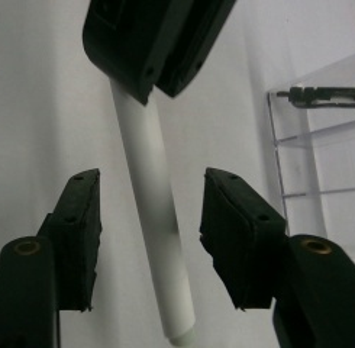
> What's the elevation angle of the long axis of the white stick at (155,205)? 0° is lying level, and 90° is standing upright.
12 degrees
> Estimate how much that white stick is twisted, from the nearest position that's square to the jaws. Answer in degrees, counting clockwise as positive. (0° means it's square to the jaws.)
-12
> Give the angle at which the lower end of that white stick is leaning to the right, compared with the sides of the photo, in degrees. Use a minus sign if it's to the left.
11
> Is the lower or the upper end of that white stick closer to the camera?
Upper
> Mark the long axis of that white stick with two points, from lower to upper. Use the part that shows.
(181,346) and (131,77)
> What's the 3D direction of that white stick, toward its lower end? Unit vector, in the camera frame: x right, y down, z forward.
[0.16, 0.96, 0.23]
